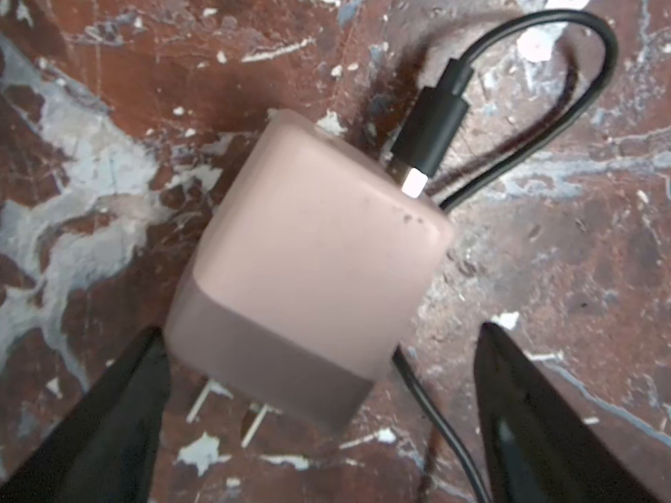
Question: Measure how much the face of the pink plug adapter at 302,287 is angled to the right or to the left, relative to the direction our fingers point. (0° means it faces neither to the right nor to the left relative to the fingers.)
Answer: right by 7°

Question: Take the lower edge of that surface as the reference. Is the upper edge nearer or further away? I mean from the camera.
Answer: nearer

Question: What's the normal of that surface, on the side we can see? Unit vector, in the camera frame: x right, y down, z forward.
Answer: (0.16, 0.41, -0.90)

